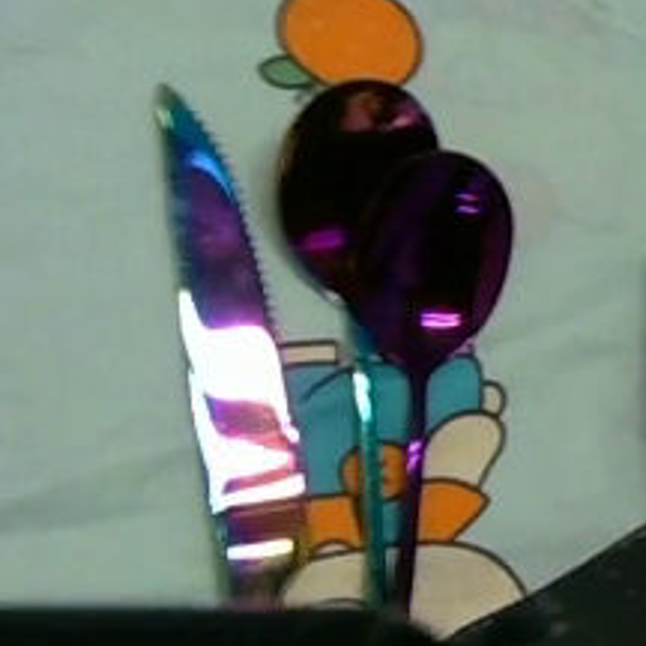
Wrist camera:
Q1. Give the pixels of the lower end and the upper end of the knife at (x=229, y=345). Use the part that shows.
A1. (x=273, y=598) and (x=186, y=86)

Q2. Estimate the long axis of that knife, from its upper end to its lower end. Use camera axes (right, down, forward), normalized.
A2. (0.16, 0.97, -0.17)

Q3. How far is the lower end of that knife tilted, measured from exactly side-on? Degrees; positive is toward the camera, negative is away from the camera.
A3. 10

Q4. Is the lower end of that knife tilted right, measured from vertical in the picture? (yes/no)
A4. yes

